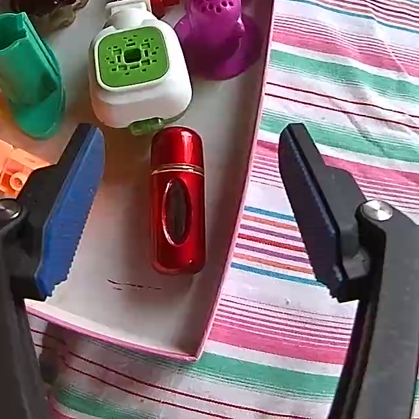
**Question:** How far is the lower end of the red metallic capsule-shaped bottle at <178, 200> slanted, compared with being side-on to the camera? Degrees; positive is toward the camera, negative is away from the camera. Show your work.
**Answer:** Ends: lower <179, 273>; upper <178, 126>
Axis, upper to lower (right, down, forward): x=0.04, y=0.98, z=-0.22
Result: 14

